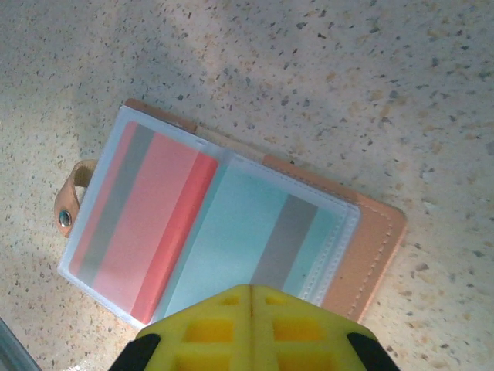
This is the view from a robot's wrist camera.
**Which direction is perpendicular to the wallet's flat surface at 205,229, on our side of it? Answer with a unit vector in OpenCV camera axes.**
x=-0.48, y=-0.14, z=-0.87

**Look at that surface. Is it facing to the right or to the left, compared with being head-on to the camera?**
left

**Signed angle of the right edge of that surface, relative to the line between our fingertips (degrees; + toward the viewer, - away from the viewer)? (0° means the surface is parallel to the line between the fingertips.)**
27

